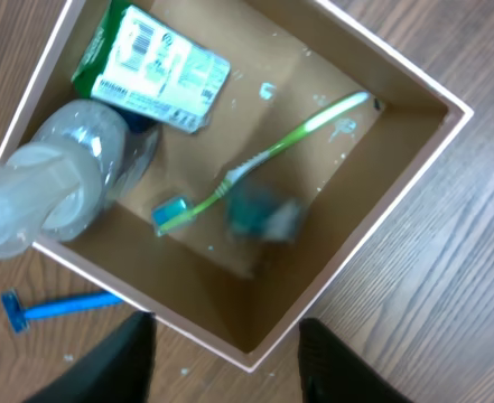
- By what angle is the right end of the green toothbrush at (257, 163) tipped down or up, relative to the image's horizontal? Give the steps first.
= Ends: right (363, 86); left (159, 234)
Result: 36 degrees up
